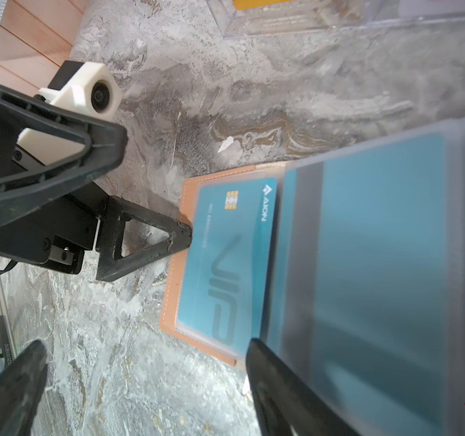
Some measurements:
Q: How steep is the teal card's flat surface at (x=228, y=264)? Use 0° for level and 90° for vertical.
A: 8 degrees
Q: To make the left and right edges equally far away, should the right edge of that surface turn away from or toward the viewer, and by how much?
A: turn it 37 degrees away from the viewer
